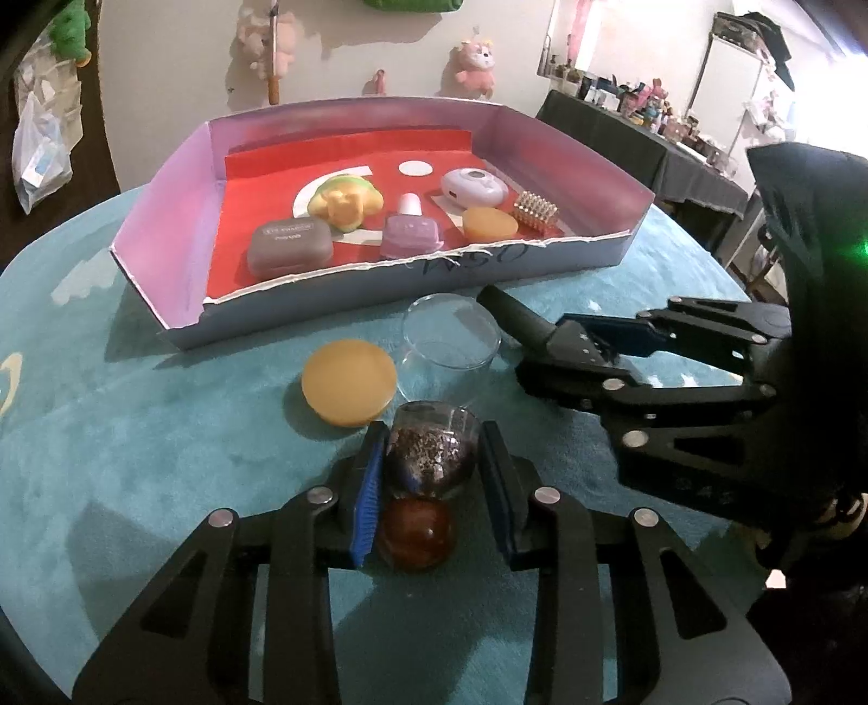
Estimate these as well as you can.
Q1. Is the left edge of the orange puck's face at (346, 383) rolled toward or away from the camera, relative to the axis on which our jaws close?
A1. toward the camera

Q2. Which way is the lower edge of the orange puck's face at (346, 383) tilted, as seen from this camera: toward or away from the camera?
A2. toward the camera

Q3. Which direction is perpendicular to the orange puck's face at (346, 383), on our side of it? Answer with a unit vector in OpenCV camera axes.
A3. x=0.17, y=-0.53, z=-0.83

